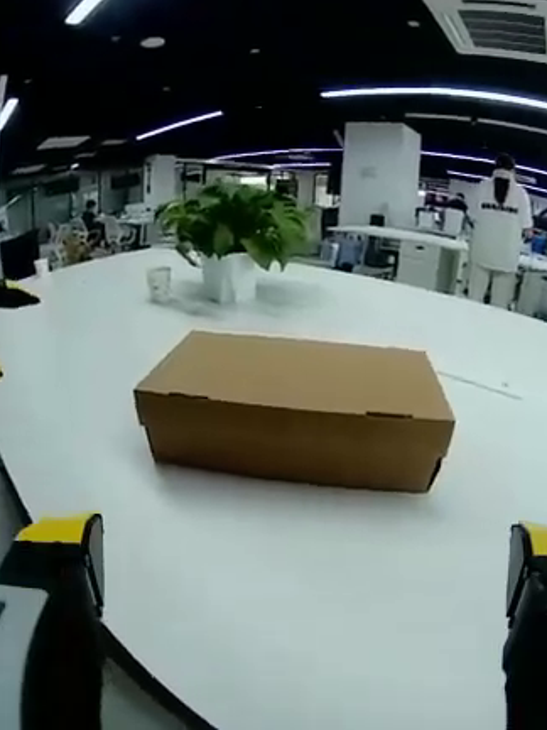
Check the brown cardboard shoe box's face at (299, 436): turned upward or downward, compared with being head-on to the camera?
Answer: down
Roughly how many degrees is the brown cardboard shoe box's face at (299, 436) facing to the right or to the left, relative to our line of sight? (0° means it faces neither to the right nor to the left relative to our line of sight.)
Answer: left by 9°
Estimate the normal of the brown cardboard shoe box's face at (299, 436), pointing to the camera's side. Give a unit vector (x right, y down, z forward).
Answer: x=-0.19, y=0.46, z=-0.87
